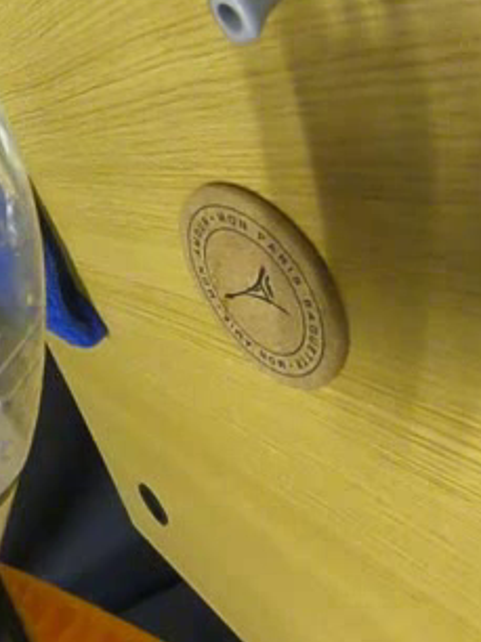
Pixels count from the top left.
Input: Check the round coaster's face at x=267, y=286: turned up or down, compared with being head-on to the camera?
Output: down
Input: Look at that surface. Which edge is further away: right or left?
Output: left
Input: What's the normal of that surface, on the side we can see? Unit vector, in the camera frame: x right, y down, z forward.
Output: x=-0.75, y=0.48, z=-0.45
